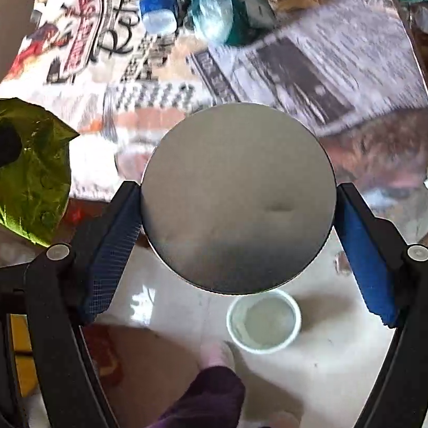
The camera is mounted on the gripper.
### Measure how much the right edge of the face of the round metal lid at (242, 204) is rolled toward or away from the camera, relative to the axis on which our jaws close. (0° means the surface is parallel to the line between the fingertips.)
Toward by 4°.

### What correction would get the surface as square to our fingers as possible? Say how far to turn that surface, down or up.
Turn it down by 41°.

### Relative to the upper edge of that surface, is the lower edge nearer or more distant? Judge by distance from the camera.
Nearer.

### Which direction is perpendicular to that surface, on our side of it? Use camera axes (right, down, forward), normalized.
[-0.13, -0.12, -0.98]

